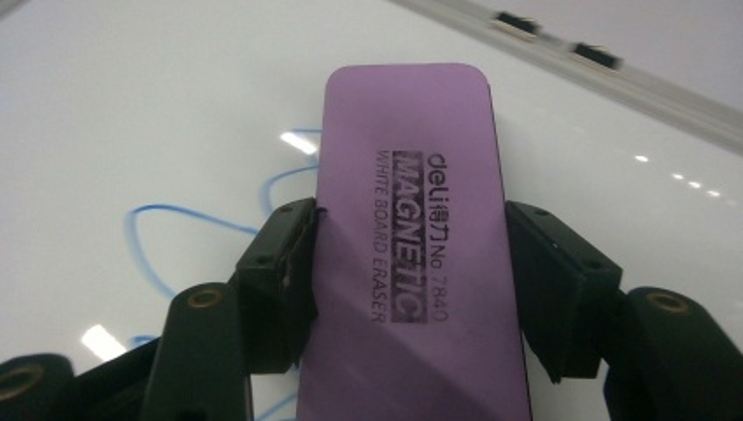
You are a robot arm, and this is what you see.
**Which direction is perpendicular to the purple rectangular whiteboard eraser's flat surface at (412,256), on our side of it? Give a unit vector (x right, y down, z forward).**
(-0.06, -0.34, -0.94)

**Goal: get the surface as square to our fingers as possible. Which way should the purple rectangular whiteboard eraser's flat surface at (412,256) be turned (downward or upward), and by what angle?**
Turn it 38 degrees downward.

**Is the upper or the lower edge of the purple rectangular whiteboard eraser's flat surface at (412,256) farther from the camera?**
The upper edge.

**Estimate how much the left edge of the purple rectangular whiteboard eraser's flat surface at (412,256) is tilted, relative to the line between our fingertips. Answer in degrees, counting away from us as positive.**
4

